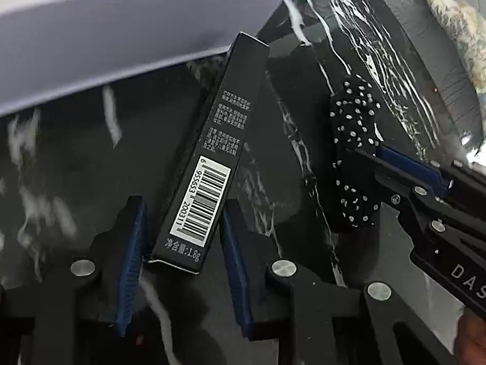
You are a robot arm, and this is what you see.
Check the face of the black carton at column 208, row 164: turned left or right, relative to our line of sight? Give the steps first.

Normal (right, down, forward): [0.37, -0.36, -0.86]
Result: Right

